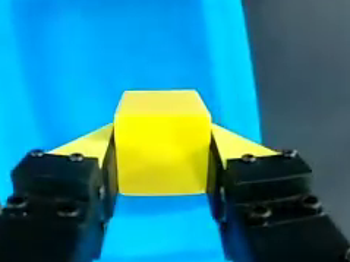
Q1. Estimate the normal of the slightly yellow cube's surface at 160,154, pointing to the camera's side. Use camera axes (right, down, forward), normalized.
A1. x=0.05, y=0.30, z=-0.95

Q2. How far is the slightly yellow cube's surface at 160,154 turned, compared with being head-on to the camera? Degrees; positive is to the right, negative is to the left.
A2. 0

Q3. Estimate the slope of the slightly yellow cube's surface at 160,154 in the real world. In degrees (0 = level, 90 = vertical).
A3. 6°

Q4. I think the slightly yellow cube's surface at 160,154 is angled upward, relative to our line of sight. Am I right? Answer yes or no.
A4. no

